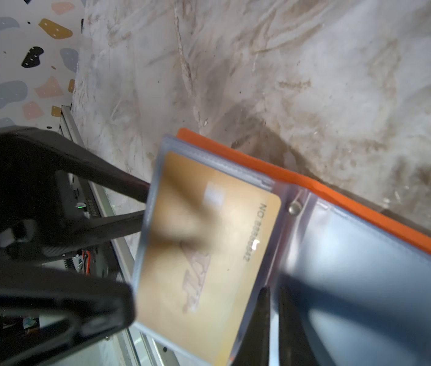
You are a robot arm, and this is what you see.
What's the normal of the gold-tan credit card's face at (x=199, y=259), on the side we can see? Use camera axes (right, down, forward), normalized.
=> x=-0.48, y=0.14, z=-0.87
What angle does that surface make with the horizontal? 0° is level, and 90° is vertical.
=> 25 deg.
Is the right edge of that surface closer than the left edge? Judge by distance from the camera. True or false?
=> True.
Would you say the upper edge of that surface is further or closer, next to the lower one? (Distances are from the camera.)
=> Closer.
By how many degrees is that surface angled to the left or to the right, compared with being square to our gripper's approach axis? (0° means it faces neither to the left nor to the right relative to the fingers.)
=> 14 deg to the left.
